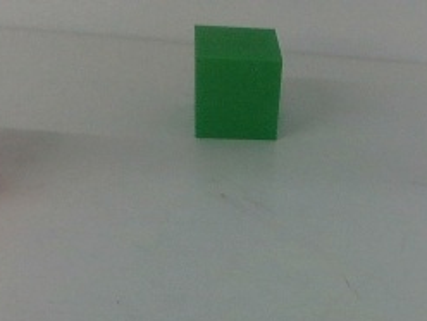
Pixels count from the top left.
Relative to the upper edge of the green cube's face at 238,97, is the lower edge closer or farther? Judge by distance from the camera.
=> Farther.
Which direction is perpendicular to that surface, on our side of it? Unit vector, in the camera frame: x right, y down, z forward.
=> [-0.03, 0.55, -0.84]
